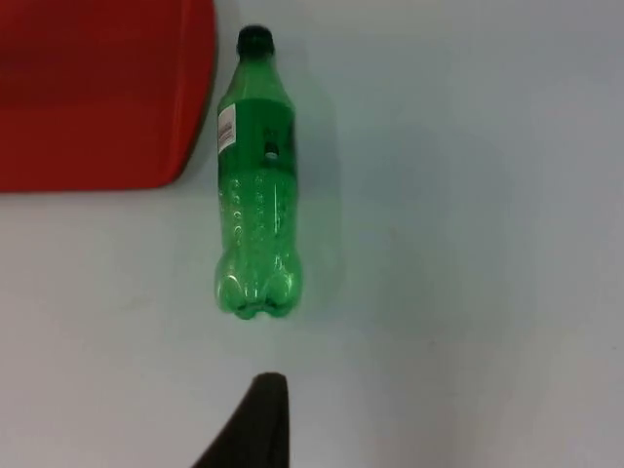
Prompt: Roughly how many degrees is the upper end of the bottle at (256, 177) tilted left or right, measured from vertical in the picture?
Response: left by 1 degree

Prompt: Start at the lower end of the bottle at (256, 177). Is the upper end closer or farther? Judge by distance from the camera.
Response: farther

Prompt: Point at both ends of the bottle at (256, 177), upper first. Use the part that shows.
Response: (252, 25) and (259, 318)

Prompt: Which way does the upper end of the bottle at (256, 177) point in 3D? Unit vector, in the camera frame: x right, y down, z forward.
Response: (-0.05, -0.94, 0.34)

